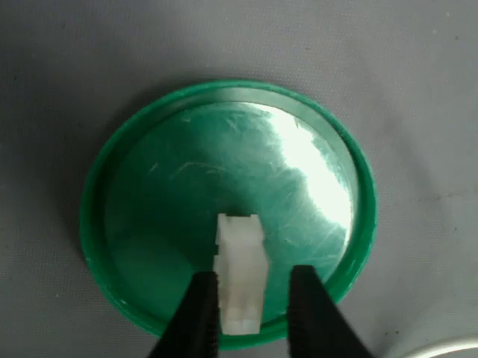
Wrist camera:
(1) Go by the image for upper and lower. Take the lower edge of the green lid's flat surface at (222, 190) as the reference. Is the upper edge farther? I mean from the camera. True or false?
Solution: false
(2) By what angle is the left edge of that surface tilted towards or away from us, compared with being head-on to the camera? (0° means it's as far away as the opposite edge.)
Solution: 2 degrees towards us
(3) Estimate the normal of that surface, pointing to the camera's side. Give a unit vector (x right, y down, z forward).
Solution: x=0.07, y=0.34, z=-0.94
